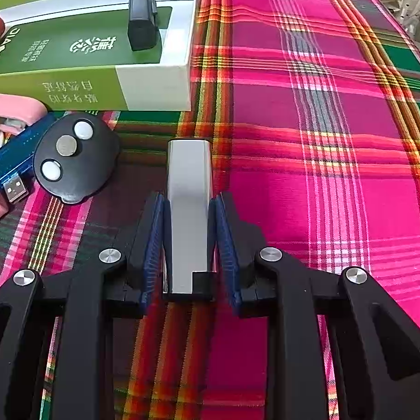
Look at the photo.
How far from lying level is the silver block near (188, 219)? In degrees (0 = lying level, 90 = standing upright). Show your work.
Ends: upper (187, 139); lower (189, 299)
Axis, lower to upper (right, down, forward): x=-0.05, y=-0.95, z=0.32
Up: x=0.01, y=-0.38, z=-0.93
Result: 4 degrees
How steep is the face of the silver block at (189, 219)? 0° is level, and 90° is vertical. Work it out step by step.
Normal (right, down, forward): x=-0.01, y=-0.32, z=-0.95
Up: x=0.01, y=-0.38, z=-0.93
Result: 3 degrees
